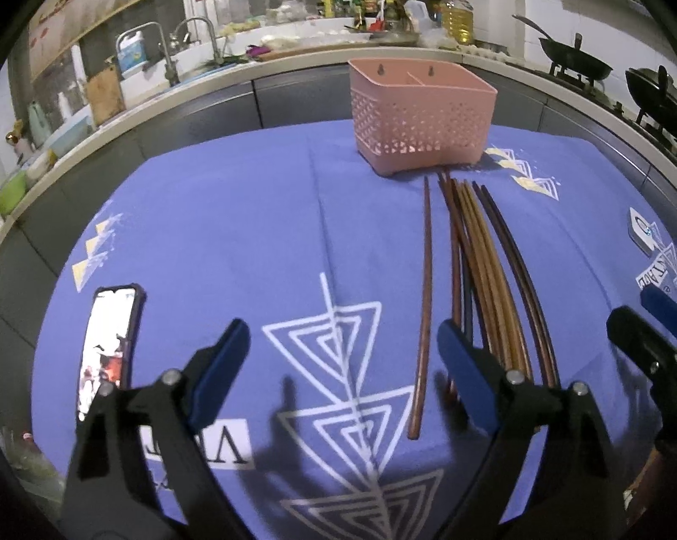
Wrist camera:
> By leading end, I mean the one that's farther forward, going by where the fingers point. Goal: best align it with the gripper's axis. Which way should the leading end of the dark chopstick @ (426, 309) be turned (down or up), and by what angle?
Turn it down by 38°
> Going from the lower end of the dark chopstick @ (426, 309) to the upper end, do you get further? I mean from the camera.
Yes
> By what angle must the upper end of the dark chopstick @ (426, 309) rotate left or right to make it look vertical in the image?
Turn it left by 3°
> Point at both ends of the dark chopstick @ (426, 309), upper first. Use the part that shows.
(425, 176) and (412, 439)
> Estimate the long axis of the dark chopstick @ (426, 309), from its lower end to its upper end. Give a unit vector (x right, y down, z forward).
x=0.21, y=-0.81, z=0.55
